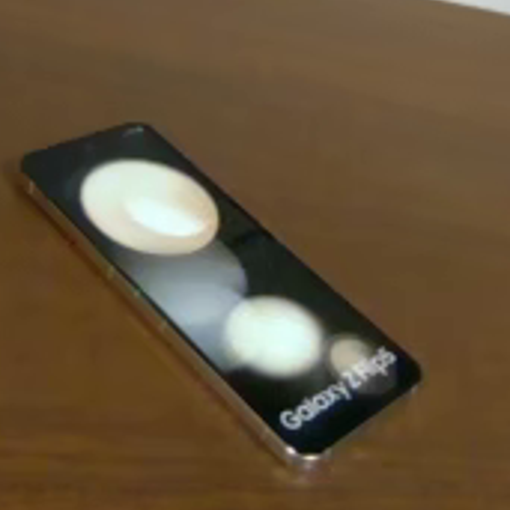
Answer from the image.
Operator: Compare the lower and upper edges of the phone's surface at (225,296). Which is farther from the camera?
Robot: Upper.
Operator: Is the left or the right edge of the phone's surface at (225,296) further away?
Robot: Right.
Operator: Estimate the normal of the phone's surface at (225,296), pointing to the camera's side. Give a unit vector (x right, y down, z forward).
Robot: (0.29, -0.71, -0.64)
